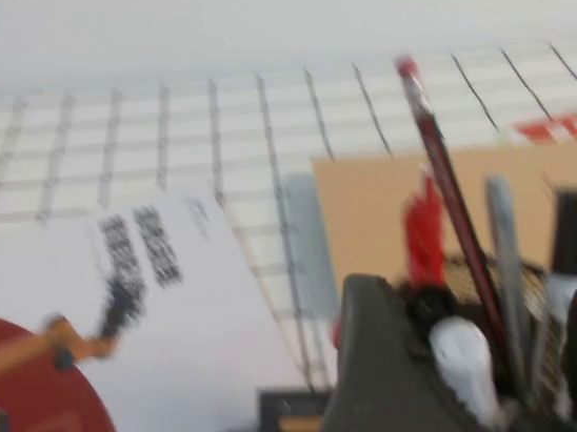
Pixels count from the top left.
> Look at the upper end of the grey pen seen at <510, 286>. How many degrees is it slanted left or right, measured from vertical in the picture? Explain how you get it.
Ends: upper <497, 175>; lower <524, 404>
Result: left by 7 degrees
